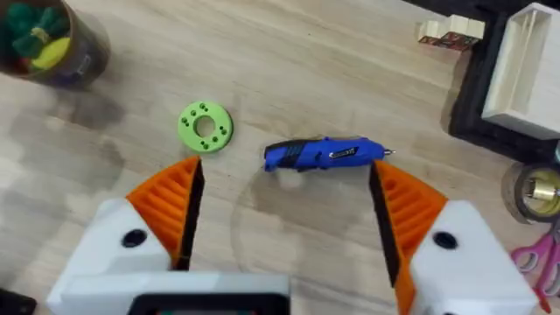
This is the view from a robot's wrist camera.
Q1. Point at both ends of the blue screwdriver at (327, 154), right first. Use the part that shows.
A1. (394, 150) and (263, 157)

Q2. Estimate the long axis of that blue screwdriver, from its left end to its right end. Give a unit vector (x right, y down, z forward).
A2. (1.00, -0.06, 0.00)

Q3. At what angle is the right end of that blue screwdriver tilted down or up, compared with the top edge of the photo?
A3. 3° up

